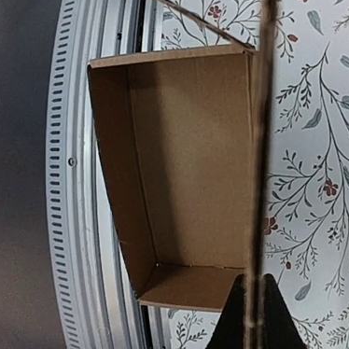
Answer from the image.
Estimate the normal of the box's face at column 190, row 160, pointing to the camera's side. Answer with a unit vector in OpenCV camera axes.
(-0.27, 0.39, -0.88)
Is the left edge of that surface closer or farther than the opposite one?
farther
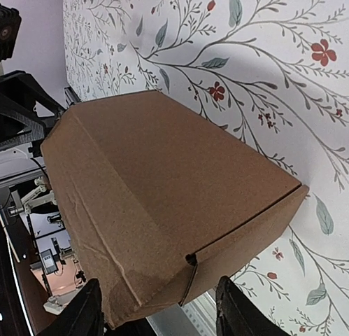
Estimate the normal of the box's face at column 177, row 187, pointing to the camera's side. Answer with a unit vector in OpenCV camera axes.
(0.08, -0.79, -0.61)
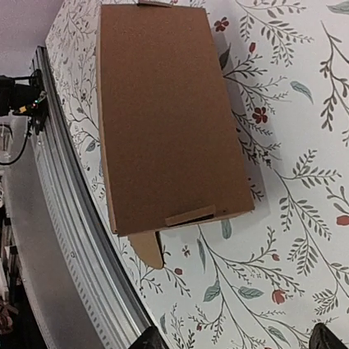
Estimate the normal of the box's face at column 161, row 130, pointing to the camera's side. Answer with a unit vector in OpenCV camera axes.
(0.19, -0.25, -0.95)
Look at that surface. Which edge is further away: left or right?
right
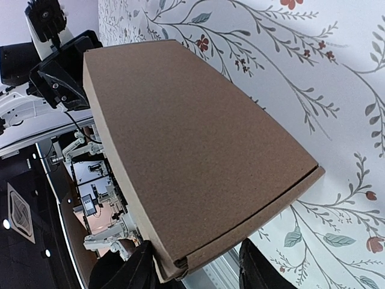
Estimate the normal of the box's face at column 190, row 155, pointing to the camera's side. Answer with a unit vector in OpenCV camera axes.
(0.11, -0.65, -0.76)
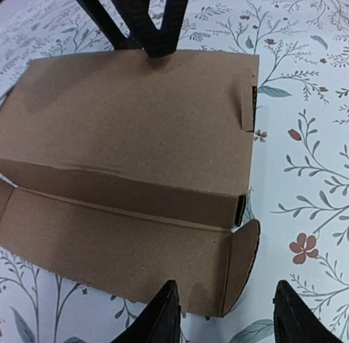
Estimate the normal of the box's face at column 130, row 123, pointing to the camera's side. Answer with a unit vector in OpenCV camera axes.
(-0.19, -0.42, -0.89)
